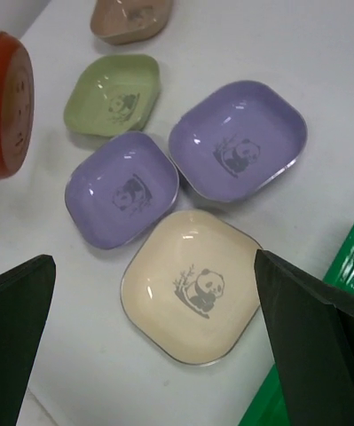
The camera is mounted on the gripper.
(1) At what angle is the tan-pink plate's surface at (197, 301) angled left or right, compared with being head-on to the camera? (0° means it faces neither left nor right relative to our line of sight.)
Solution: Left by 17°
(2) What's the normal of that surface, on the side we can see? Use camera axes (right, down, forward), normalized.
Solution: (-0.34, -0.36, -0.87)
